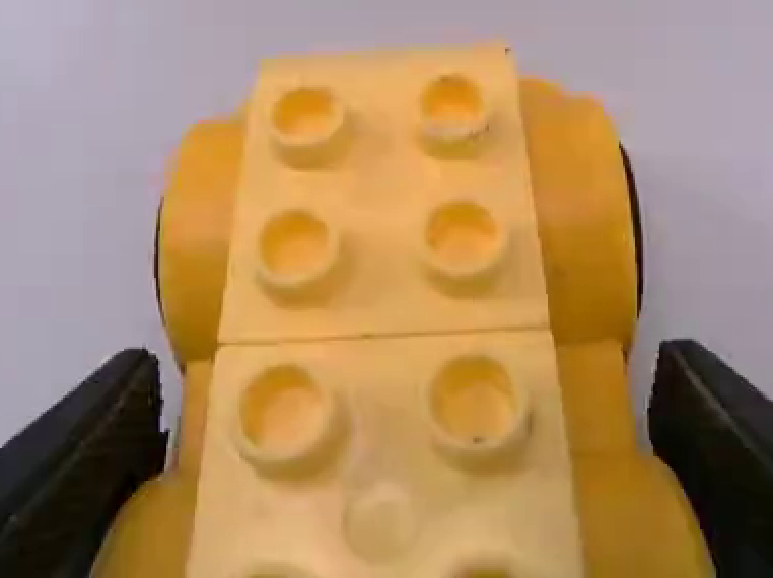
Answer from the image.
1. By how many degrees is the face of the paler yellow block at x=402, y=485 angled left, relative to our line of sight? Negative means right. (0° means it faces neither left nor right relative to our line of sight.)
4
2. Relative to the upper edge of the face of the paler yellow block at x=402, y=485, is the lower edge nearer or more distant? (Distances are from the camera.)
Nearer
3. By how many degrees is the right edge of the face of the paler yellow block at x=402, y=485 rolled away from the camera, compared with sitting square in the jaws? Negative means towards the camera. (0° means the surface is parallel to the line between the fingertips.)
-3
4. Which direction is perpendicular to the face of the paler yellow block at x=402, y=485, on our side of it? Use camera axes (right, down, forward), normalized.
(-0.09, -0.45, -0.89)
